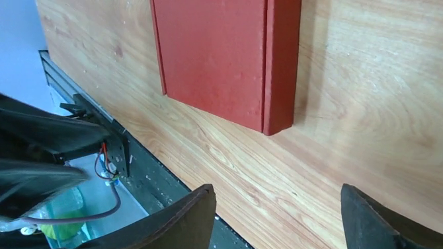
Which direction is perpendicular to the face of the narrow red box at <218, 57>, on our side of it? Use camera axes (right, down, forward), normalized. [-0.78, 0.24, -0.58]
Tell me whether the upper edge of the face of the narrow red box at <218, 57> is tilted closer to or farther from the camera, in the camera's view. closer
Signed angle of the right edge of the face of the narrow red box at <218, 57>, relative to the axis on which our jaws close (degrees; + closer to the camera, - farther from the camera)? 41
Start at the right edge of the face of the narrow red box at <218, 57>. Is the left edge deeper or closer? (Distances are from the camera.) deeper
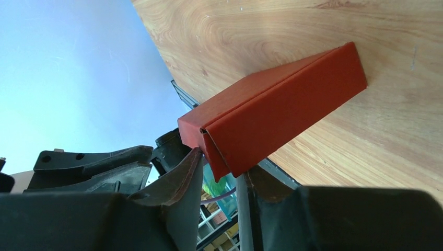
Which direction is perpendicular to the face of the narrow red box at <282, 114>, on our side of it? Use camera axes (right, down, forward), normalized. [0.19, 0.19, -0.96]
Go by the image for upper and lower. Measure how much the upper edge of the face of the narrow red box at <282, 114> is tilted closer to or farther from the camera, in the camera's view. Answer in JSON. {"direction": "closer", "degrees": 9}
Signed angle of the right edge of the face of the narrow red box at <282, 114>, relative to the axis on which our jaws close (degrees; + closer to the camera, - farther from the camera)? -11
